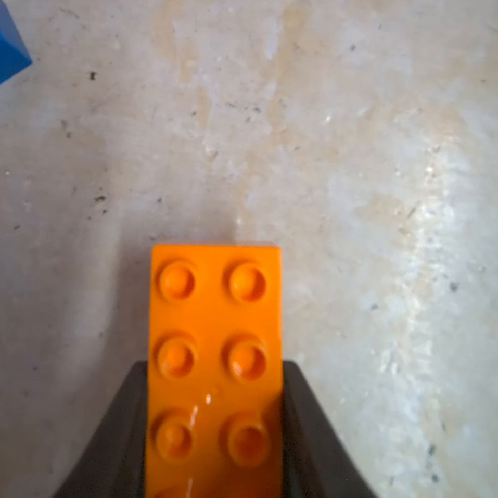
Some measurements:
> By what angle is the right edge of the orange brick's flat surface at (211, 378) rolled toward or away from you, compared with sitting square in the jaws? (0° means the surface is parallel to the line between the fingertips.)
1° toward
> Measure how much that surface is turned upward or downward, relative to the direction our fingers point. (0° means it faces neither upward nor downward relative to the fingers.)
44° up
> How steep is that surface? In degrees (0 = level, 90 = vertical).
9°
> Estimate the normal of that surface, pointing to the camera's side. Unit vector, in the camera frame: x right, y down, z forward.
x=0.08, y=-0.12, z=-0.99
